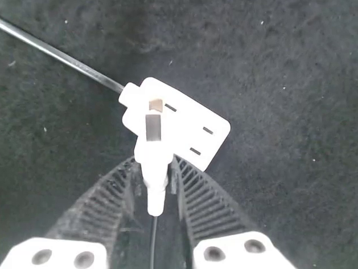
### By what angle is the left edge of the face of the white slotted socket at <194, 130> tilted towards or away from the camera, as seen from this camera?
5 degrees towards the camera.

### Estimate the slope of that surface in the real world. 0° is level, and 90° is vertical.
6 degrees.

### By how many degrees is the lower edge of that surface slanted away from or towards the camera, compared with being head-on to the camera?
0 degrees.

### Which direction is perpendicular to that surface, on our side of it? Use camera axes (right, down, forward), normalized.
(0.03, 0.02, -1.00)

